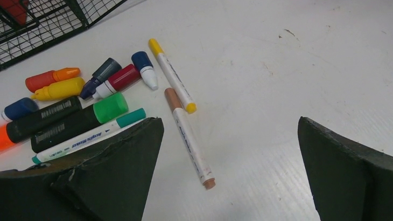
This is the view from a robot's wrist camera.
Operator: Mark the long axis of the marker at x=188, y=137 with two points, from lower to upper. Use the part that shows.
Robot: x=211, y=188 and x=167, y=88
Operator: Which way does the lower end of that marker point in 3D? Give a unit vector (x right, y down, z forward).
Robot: x=0.39, y=0.81, z=-0.45
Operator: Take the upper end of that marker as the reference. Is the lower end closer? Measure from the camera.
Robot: Yes
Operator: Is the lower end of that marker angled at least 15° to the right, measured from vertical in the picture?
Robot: Yes
